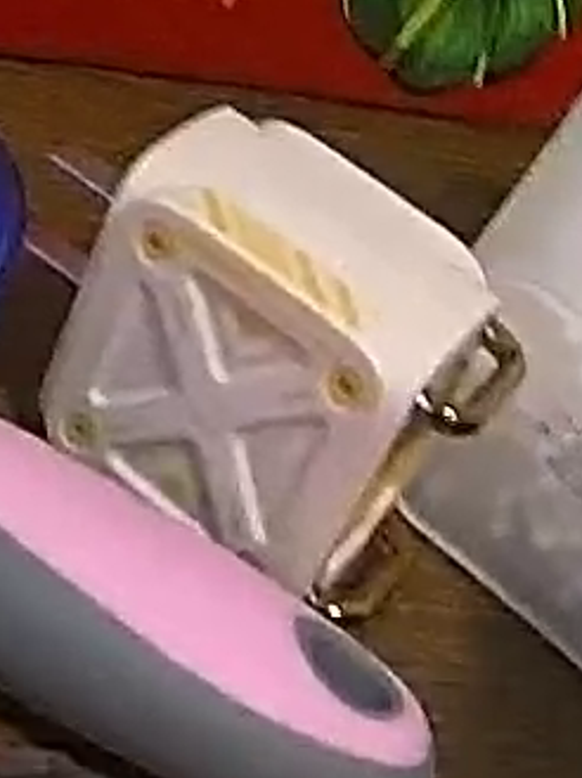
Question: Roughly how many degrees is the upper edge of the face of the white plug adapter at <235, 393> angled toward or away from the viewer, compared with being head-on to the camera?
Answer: toward by 24 deg

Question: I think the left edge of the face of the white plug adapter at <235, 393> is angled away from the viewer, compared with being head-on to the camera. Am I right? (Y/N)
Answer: Y

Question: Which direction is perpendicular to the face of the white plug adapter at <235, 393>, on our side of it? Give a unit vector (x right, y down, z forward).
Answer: x=-0.40, y=0.37, z=-0.84

